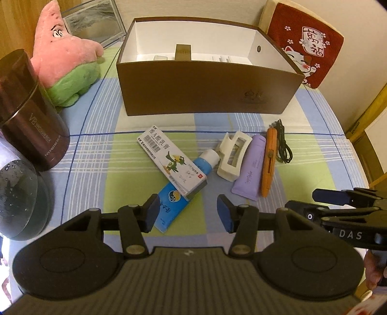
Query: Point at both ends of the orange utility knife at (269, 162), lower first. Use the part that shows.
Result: (263, 197) and (273, 127)
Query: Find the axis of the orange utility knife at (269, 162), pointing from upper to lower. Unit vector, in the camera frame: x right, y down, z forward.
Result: (-0.32, 0.84, -0.43)
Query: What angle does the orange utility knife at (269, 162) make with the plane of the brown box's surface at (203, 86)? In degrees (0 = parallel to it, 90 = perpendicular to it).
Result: 64°
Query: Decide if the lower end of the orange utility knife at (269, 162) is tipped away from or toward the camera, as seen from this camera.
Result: toward the camera
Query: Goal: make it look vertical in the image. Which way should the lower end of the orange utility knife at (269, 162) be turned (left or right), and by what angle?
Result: turn it 8° right
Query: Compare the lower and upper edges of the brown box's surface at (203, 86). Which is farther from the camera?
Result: the lower edge
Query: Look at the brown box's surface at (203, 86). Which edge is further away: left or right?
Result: the right edge
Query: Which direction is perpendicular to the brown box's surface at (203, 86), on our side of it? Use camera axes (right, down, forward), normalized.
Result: (0.13, 0.89, -0.44)
